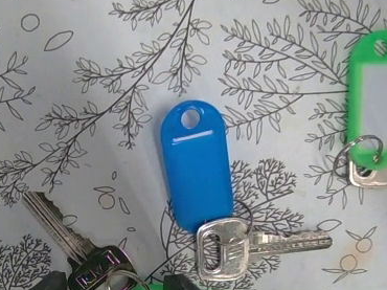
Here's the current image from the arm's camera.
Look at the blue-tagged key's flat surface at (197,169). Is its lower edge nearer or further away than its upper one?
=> Further away.
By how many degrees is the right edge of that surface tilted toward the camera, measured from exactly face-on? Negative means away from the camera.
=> -7
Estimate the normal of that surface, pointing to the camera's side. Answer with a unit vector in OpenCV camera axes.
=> (0.11, 0.18, -0.98)
